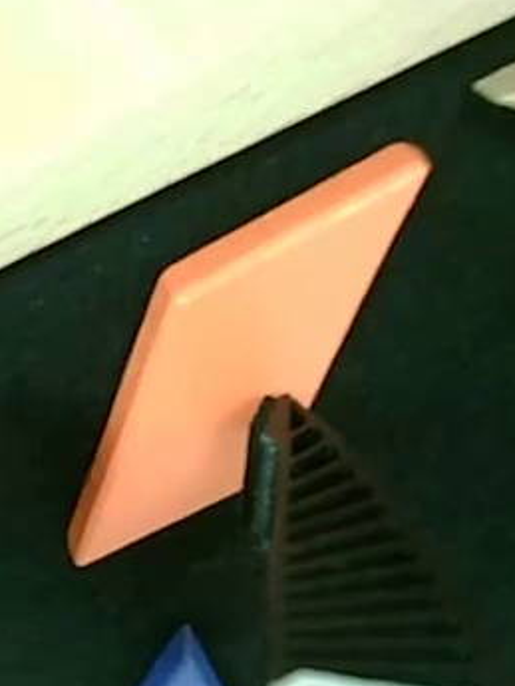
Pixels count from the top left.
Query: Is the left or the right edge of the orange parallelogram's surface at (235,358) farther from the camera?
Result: right
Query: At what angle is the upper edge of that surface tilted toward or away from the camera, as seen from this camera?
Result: toward by 35 deg
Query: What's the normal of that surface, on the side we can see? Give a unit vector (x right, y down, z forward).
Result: x=0.30, y=0.54, z=-0.78
